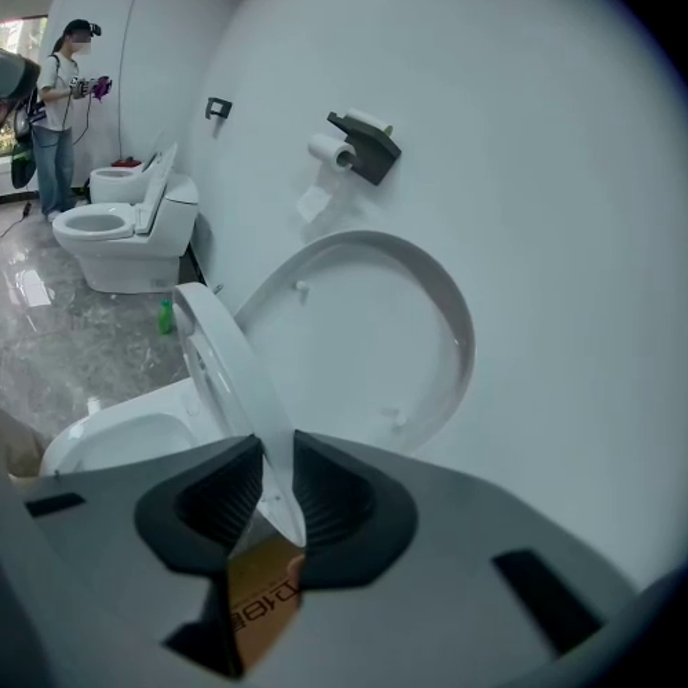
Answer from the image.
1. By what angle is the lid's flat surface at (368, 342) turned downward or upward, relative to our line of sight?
Downward by 8 degrees
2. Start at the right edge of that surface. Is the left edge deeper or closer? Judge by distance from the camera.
Deeper
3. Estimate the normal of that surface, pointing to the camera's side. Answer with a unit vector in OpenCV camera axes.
x=-0.40, y=0.13, z=-0.91
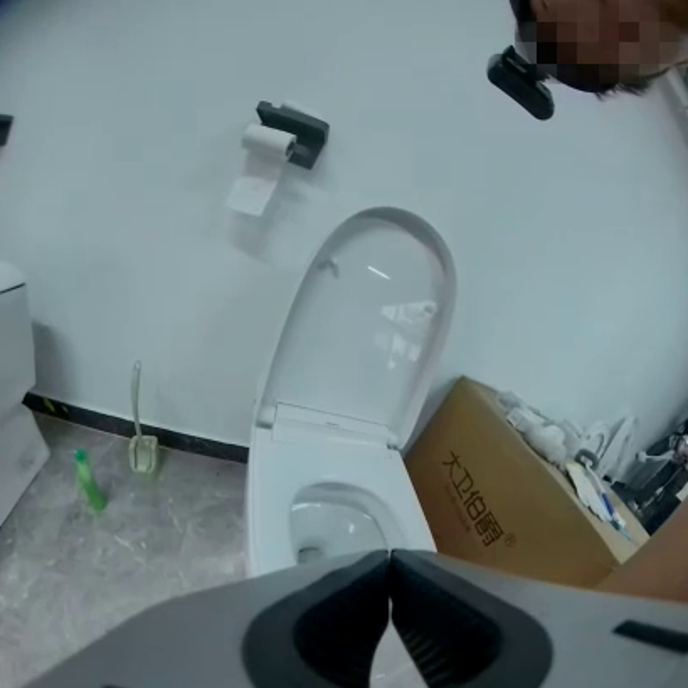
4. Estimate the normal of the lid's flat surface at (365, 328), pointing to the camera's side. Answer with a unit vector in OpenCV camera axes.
x=0.23, y=0.17, z=-0.96
